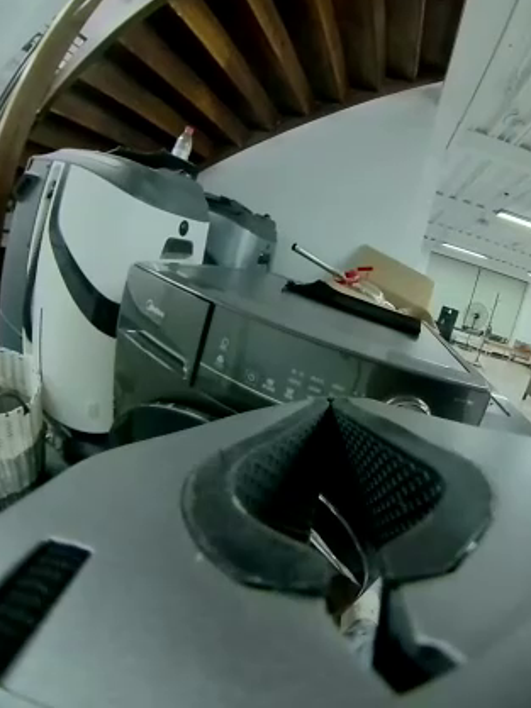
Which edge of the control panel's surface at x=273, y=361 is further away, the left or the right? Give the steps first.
Normal (right, down, forward): [-0.40, 0.19, -0.90]
Result: left

